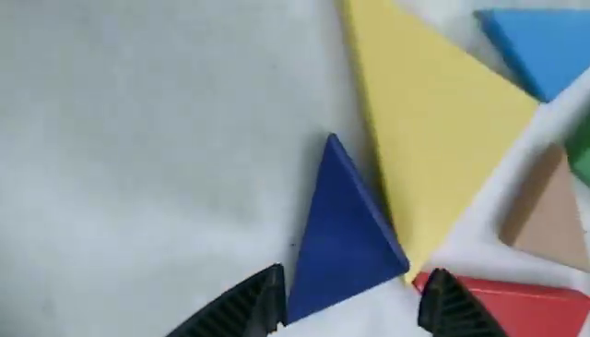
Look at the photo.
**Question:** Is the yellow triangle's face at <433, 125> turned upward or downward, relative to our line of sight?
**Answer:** Downward.

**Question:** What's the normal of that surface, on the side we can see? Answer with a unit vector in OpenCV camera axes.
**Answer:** x=0.05, y=0.23, z=-0.97

